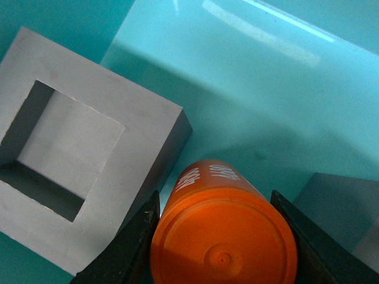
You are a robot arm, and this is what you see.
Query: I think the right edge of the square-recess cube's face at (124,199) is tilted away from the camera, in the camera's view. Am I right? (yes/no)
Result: no
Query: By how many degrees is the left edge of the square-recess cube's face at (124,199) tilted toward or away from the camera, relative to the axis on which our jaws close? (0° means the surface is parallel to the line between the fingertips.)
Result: 5 deg away from the camera
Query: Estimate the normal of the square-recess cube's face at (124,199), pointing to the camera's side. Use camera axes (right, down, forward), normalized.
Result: x=-0.08, y=-0.08, z=-0.99
